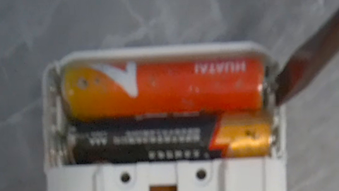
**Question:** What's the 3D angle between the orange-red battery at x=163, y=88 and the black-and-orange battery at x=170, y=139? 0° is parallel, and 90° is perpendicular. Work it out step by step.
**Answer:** Ends: left x=62, y=94; right x=265, y=81
Axis, right to left (right, down, forward): [-1.00, 0.06, 0.06]
Other ends: right x=273, y=132; left x=67, y=146
Other axis, left to right: [1.00, -0.07, -0.05]
Result: 1°

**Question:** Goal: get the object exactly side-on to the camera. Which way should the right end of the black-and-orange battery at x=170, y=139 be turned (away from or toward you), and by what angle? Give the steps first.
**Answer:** Ends: right x=273, y=132; left x=67, y=146
Axis, left to right (right, down, forward): [1.00, -0.07, -0.05]
Result: Turn it away from me by 3°

